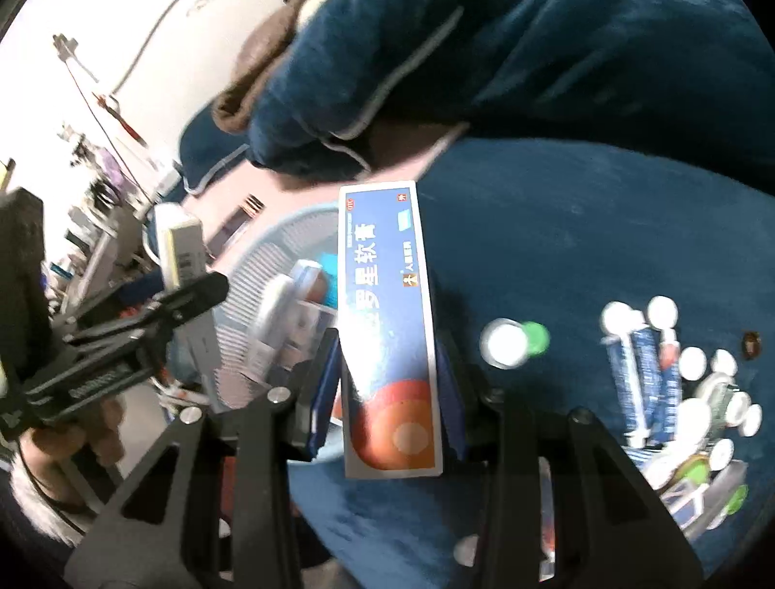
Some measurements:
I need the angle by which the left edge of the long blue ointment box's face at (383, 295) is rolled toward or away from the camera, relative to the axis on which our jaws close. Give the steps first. Normal (right, down, forward): (-0.05, -0.30, -0.95)
Line between the fingertips: (1.00, 0.00, 0.01)
Result: 3 deg away from the camera.
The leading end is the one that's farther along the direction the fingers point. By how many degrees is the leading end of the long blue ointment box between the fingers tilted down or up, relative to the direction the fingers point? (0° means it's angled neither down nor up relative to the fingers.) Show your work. Ends: upper (379, 181); lower (393, 479)
Axis, lower to upper (right, down, forward): (-0.05, -0.96, 0.28)
Fingers: (-0.01, -0.32, 0.95)
Result: 55 deg up.
